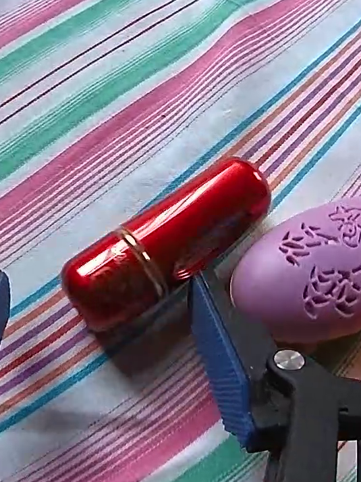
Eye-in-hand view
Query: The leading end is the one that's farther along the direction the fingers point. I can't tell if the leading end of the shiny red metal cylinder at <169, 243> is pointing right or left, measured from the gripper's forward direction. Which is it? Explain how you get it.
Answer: Ends: right <260, 173>; left <75, 308>
Axis, left to right (right, down, forward): [0.76, -0.56, 0.32]
Fingers: [-0.20, -0.43, 0.88]
Result: right
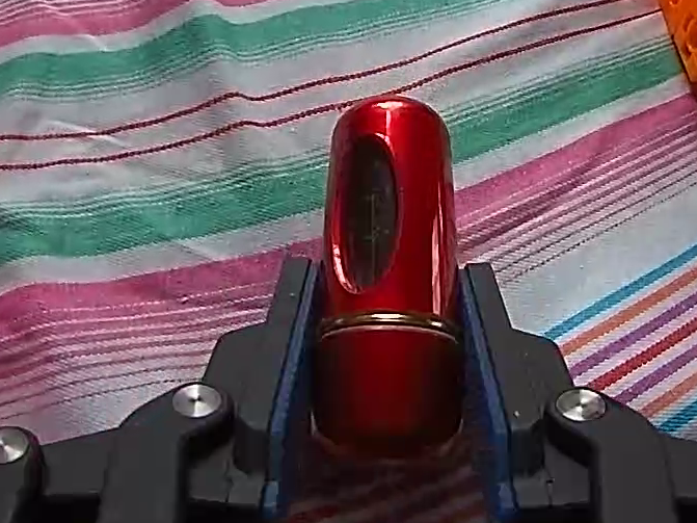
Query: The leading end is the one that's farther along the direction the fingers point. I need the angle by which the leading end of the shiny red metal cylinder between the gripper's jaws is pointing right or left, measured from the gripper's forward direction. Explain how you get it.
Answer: Ends: upper <386, 97>; lower <393, 458>
Axis, lower to upper (right, down, forward): [0.02, -0.91, 0.42]
Fingers: [0.04, -0.48, 0.88]
Result: left by 1°
